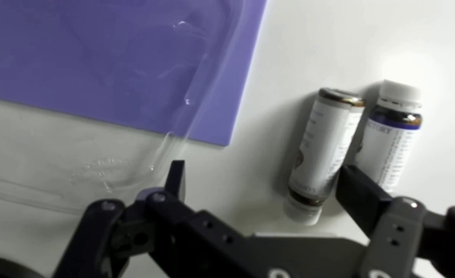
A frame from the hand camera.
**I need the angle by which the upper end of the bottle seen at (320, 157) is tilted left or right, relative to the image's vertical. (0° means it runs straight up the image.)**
right by 18 degrees

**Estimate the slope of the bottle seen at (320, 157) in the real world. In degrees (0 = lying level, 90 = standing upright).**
1 degree

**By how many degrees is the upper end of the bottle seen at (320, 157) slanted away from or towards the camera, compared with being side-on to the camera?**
towards the camera by 21 degrees

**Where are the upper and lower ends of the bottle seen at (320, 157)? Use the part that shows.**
(342, 90) and (298, 222)

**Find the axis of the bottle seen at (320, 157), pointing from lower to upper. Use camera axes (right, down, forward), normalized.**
[0.18, -0.92, -0.35]

